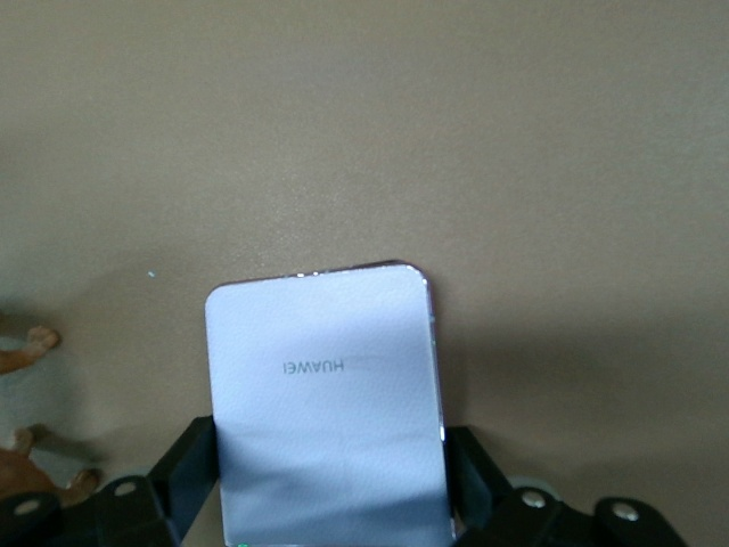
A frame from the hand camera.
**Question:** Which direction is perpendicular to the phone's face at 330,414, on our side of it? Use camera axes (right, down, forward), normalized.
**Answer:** (-0.14, -0.08, -0.99)

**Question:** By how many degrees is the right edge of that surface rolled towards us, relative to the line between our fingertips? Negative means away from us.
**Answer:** 8

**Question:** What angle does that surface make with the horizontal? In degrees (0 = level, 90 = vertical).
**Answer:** 2 degrees

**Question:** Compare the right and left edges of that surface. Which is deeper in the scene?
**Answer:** Left

